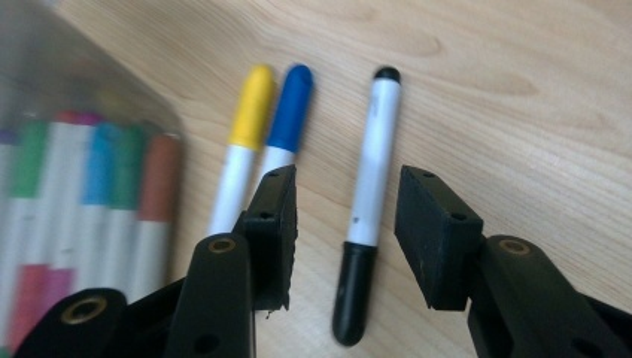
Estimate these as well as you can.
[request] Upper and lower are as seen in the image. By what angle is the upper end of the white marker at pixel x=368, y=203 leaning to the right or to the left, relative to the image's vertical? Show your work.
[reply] Ends: upper x=391, y=67; lower x=343, y=345
Result: 10° to the right
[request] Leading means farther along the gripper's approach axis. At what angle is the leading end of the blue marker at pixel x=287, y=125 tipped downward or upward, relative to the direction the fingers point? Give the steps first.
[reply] Ends: upper x=303, y=65; lower x=271, y=182
Axis, lower to upper (right, down, forward): [0.25, -0.96, 0.08]
Fingers: [-0.01, -0.31, 0.95]
Result: 67° upward
